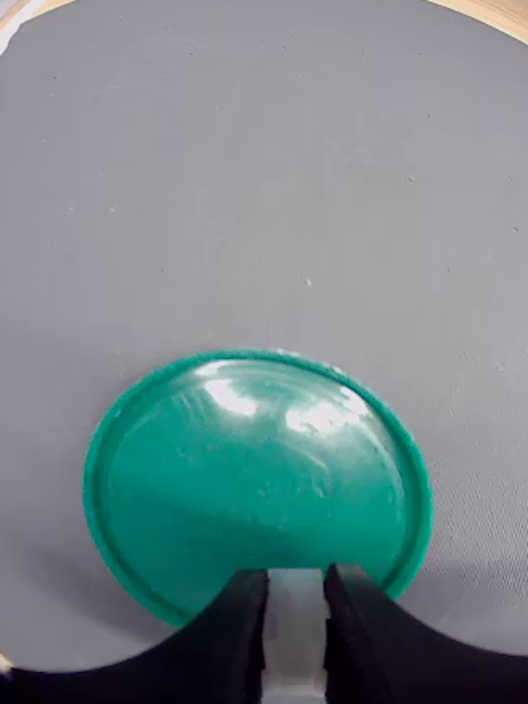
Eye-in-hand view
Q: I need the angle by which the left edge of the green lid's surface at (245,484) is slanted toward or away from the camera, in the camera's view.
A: away by 7°
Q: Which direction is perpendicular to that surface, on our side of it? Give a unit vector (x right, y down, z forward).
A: (-0.07, 0.00, -1.00)
